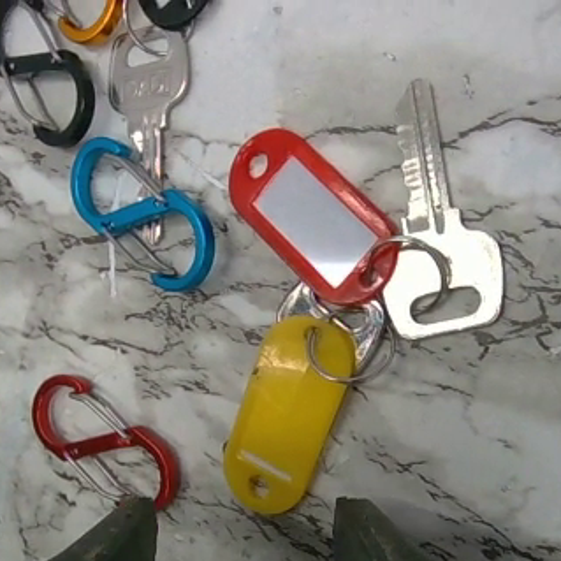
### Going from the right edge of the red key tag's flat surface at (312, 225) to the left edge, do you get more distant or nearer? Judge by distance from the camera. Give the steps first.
Normal (right, down, forward): [-0.43, -0.14, -0.89]
Result: More distant

